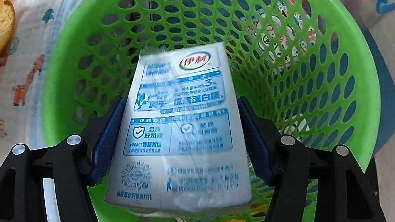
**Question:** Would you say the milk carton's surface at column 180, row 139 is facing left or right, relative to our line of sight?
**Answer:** left

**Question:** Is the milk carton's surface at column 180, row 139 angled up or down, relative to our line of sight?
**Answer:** up

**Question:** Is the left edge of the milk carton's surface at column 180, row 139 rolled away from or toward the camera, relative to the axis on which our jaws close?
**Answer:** away

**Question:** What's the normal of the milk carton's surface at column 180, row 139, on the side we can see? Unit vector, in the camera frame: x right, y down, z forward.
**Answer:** [-0.12, -0.52, -0.85]

